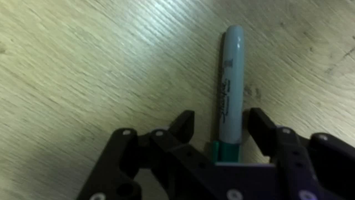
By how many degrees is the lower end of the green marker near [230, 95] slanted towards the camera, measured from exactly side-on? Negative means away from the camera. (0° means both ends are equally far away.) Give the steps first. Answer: Ends: lower [227, 164]; upper [234, 25]
Axis, upper to lower (right, down, forward): x=-0.03, y=1.00, z=0.04
Result: -1
